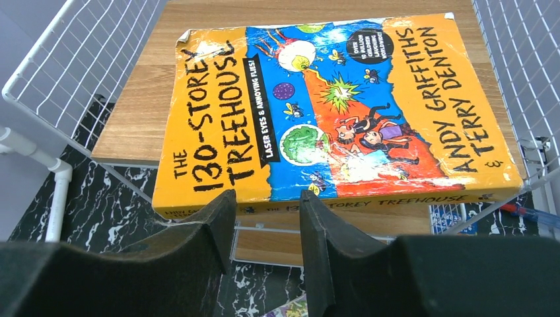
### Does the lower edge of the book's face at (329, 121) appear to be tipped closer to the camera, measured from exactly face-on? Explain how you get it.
Normal (right, down, forward): (-0.10, -0.43, -0.90)
Result: Yes

